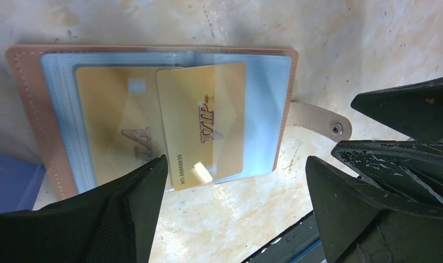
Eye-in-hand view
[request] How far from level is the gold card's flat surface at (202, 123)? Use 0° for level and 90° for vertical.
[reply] 1°
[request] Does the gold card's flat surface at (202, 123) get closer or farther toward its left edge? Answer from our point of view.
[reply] closer
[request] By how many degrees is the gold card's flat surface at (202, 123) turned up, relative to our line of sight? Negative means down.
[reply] -26
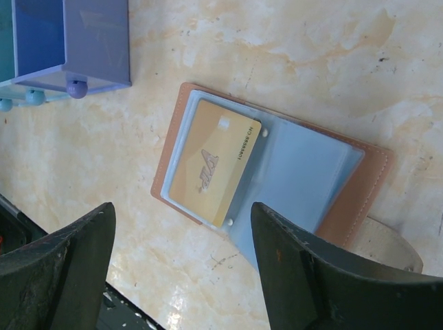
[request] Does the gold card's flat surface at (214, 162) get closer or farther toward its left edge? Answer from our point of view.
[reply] farther
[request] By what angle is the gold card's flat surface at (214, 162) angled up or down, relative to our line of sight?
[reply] down by 3°
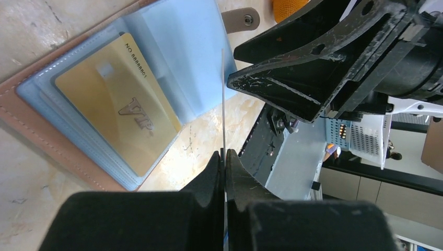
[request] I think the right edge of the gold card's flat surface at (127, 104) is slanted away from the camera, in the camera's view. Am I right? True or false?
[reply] true
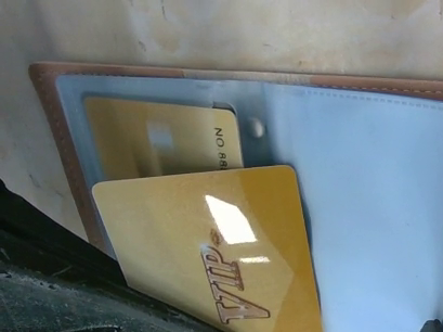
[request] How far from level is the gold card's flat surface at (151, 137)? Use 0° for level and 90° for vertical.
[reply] 3°
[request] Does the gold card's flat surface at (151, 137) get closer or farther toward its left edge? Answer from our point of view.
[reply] farther
